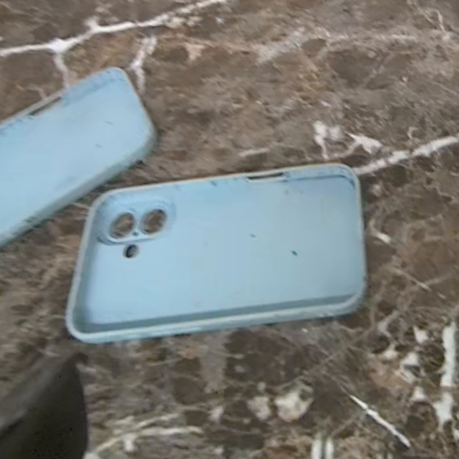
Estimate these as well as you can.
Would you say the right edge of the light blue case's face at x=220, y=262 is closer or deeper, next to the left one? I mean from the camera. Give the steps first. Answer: Normal (right, down, forward): (-0.29, -0.43, -0.85)
Result: Closer.
